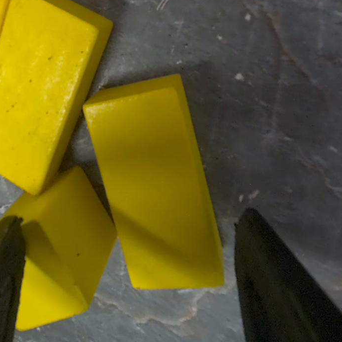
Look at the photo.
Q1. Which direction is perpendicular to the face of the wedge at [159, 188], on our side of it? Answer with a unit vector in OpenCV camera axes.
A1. [-0.12, 0.48, -0.87]

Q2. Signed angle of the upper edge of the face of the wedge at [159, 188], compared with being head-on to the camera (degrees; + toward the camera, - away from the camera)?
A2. 32

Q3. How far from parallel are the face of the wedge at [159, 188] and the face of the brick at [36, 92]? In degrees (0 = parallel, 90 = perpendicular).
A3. 1 deg

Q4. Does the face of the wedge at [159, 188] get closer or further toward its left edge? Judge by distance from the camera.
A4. Further

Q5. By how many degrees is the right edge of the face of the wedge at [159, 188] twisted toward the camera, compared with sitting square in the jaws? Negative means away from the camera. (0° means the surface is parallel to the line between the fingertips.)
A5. 14

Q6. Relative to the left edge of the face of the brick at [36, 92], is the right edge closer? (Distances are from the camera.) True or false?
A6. True

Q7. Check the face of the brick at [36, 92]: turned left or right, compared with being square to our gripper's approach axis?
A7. Left

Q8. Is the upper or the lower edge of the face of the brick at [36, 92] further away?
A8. Lower

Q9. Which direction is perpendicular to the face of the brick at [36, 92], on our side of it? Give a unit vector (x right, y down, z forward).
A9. [-0.14, 0.49, -0.86]

